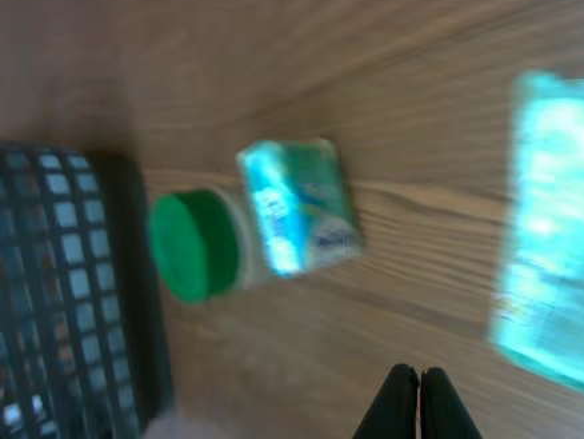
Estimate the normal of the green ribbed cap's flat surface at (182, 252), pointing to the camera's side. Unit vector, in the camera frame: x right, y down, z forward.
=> x=-0.78, y=0.16, z=-0.61
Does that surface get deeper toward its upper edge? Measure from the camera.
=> no
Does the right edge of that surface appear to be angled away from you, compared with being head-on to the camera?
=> no
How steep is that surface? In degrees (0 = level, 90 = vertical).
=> 2 deg
